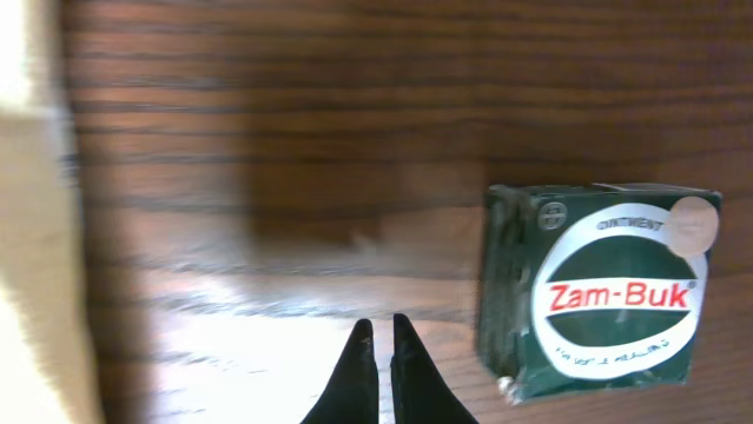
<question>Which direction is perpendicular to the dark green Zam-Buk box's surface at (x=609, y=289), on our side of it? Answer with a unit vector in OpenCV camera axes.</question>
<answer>(0.14, 0.15, -0.98)</answer>
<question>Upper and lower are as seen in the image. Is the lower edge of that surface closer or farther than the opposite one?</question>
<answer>Farther.</answer>
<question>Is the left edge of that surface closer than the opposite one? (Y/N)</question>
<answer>Y</answer>
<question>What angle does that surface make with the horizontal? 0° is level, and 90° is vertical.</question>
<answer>3°.</answer>
